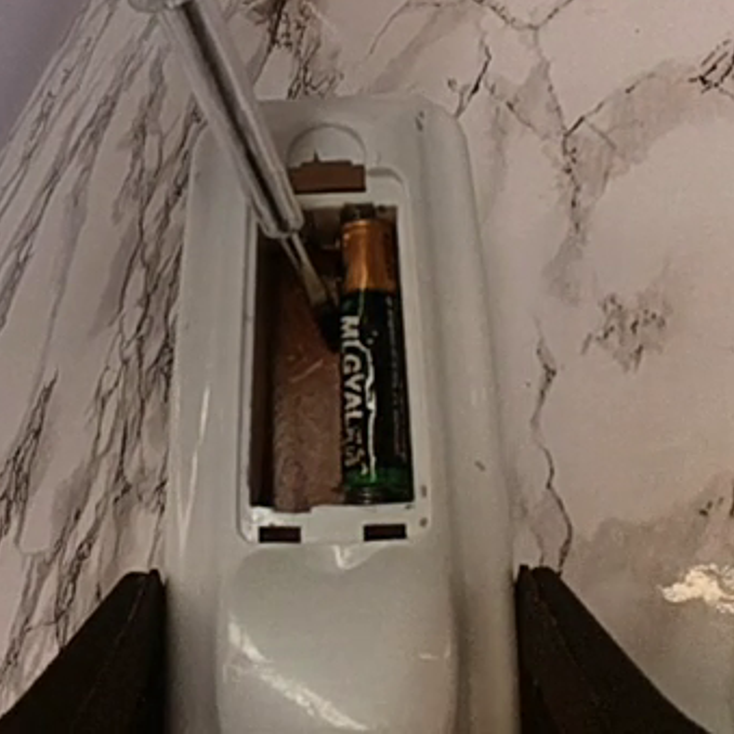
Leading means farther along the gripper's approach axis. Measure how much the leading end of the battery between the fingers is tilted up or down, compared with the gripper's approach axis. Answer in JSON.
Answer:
{"direction": "up", "degrees": 35}
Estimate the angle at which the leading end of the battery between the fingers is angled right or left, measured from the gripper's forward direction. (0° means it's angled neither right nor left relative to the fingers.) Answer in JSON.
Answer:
{"direction": "left", "degrees": 1}
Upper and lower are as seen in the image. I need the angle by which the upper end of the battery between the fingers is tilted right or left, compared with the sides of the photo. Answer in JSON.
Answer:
{"direction": "left", "degrees": 3}
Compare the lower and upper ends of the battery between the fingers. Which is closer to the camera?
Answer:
The lower end
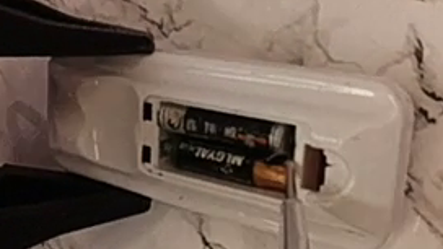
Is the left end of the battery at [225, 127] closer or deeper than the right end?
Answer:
Deeper
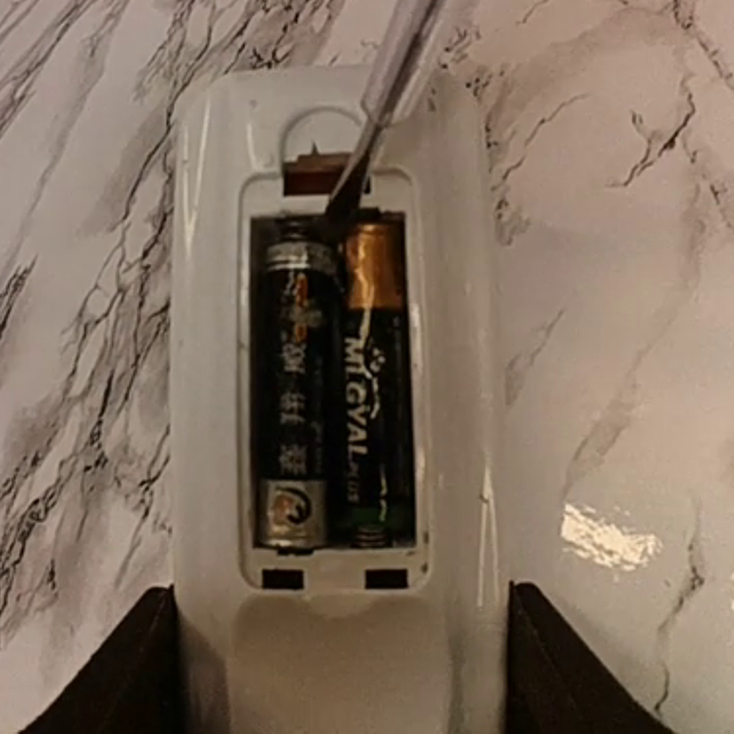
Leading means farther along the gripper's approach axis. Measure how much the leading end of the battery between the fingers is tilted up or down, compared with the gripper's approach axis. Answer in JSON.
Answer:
{"direction": "up", "degrees": 51}
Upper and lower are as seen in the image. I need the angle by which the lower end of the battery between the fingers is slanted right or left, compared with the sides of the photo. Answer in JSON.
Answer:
{"direction": "right", "degrees": 1}
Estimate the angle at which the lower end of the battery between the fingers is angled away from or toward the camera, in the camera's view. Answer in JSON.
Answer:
{"direction": "toward", "degrees": 6}
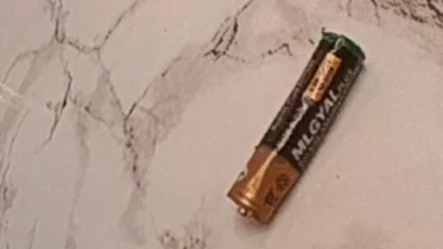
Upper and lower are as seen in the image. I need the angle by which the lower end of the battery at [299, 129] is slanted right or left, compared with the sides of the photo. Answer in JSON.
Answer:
{"direction": "left", "degrees": 31}
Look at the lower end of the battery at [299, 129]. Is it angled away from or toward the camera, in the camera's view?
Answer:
Toward
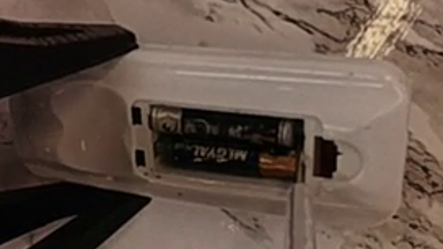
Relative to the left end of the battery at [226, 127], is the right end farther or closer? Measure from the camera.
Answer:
Closer
